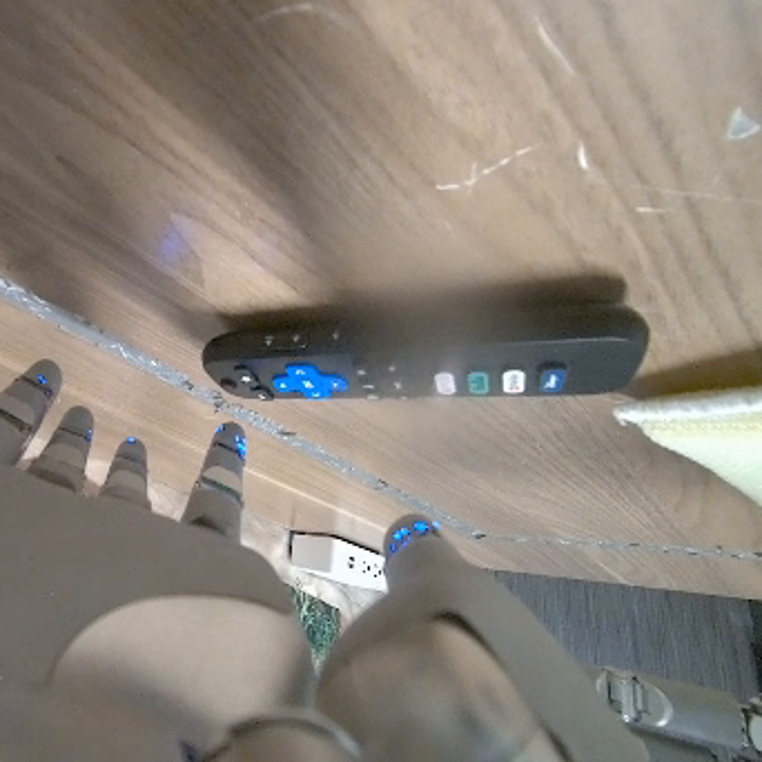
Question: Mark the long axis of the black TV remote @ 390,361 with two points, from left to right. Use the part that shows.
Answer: 204,369 and 647,350

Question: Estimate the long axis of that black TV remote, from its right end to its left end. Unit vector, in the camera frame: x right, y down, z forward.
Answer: (-0.99, 0.02, 0.16)

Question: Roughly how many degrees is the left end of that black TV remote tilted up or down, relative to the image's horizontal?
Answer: 2 degrees down

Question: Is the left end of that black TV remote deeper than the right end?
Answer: yes

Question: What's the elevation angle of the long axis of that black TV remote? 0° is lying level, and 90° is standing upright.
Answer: 0 degrees

